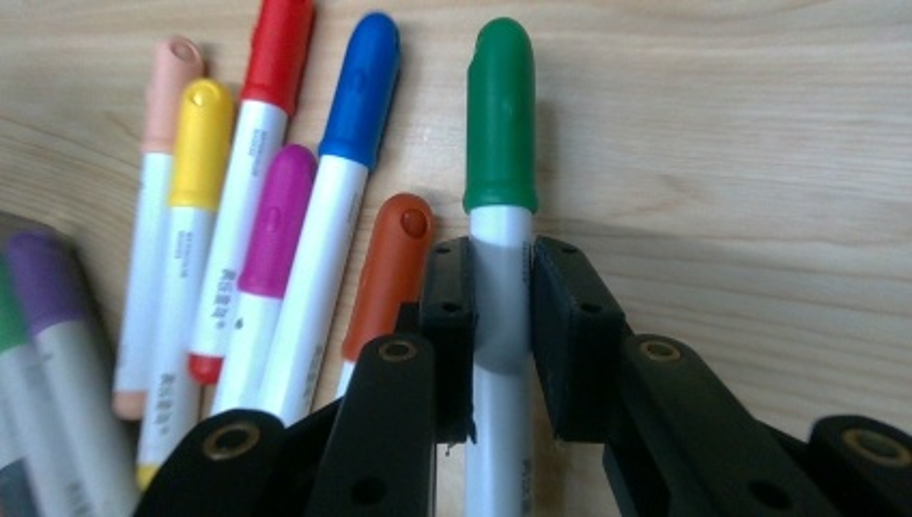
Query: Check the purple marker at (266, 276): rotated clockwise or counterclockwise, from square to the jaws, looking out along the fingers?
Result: clockwise
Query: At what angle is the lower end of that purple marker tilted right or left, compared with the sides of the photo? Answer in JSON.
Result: {"direction": "left", "degrees": 14}
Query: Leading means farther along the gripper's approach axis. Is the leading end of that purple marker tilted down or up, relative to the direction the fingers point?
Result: up
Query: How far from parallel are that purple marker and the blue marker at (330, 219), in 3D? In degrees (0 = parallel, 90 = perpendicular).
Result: 1 deg
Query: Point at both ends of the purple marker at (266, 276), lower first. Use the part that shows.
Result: (233, 414) and (298, 146)
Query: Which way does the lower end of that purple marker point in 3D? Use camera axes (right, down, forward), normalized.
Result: (-0.21, 0.98, -0.07)
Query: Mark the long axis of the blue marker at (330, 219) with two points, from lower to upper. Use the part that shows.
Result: (278, 422) and (384, 14)
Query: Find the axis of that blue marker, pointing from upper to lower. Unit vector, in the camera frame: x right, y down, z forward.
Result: (-0.23, 0.97, -0.06)
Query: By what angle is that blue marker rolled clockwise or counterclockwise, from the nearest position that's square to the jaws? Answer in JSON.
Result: {"direction": "clockwise", "degrees": 14}
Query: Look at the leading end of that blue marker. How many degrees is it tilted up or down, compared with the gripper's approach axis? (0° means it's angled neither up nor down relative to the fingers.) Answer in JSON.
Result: {"direction": "up", "degrees": 68}
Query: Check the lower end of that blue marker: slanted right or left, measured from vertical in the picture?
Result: left
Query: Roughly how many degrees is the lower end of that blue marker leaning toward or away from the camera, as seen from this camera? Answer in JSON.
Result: {"direction": "toward", "degrees": 5}
